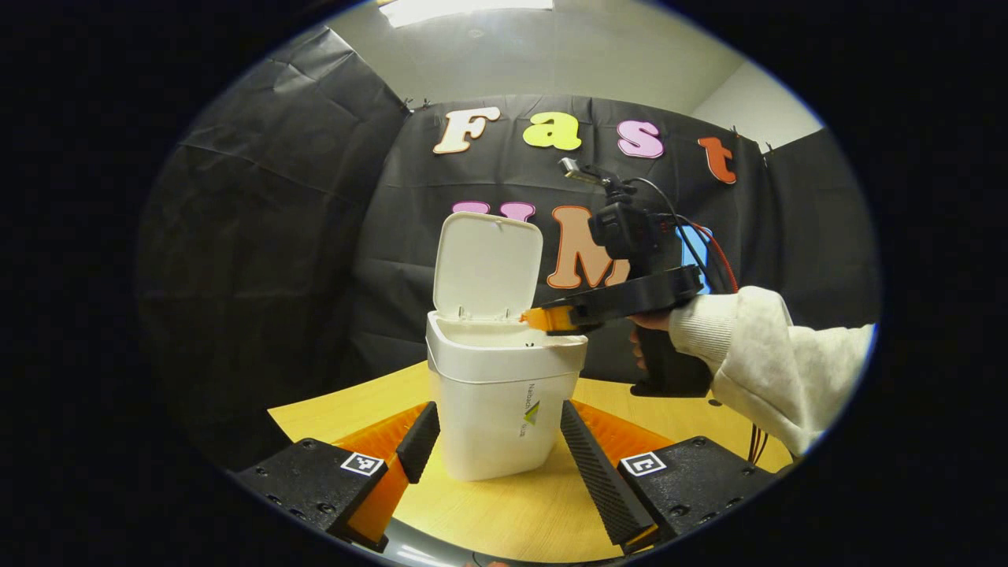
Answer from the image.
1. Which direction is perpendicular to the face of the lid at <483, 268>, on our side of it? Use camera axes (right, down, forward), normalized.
(0.43, 0.19, -0.88)
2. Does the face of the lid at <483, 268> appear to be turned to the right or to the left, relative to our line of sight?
To the right
